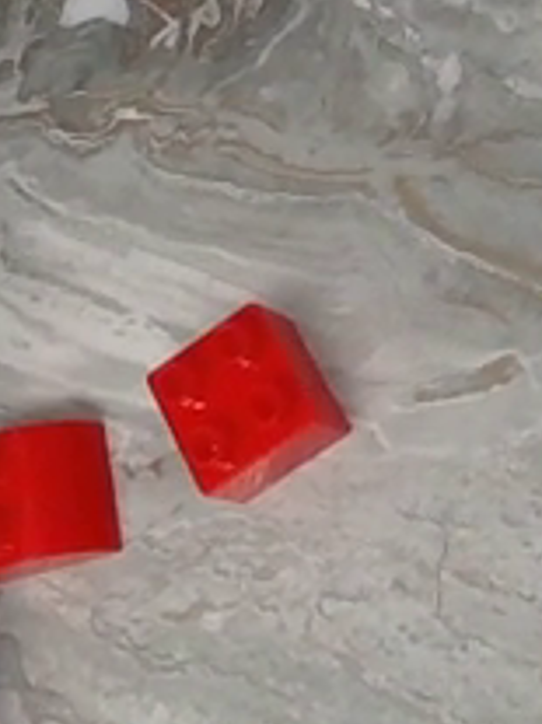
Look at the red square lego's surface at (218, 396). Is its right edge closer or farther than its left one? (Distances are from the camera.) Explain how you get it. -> Normal (right, down, forward): x=-0.42, y=-0.13, z=-0.90
Result: closer
